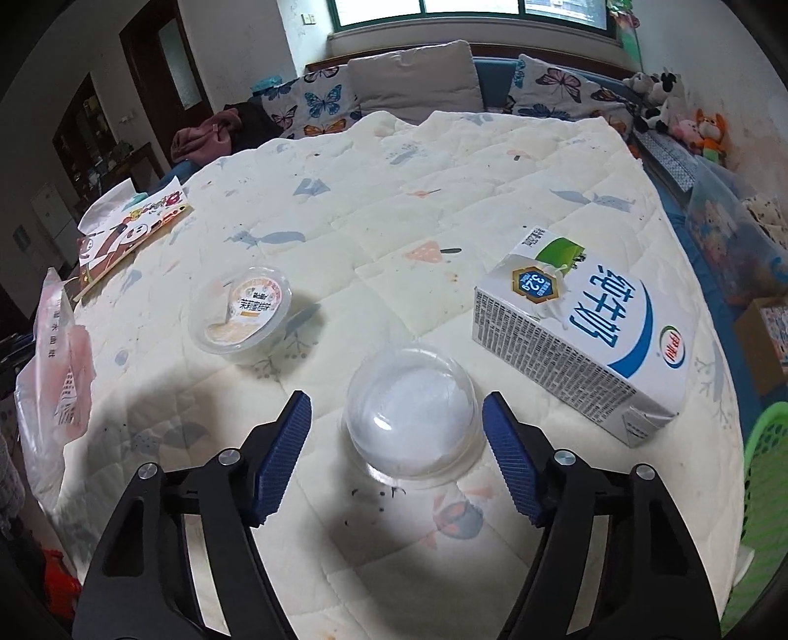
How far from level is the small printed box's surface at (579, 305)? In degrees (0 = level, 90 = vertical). 0 degrees.
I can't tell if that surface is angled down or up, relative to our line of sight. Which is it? Up.
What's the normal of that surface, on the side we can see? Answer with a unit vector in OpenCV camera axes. x=-0.15, y=-0.60, z=-0.79
